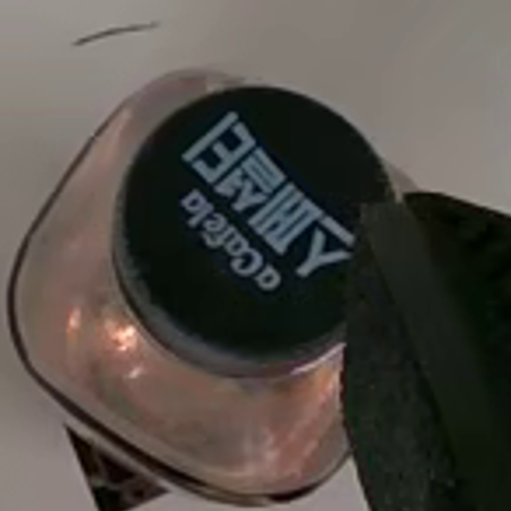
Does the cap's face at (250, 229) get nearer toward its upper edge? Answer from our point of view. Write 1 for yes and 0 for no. 0
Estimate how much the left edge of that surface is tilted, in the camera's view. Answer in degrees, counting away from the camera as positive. -7
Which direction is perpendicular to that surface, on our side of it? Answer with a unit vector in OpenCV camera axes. (0.13, -0.18, -0.97)
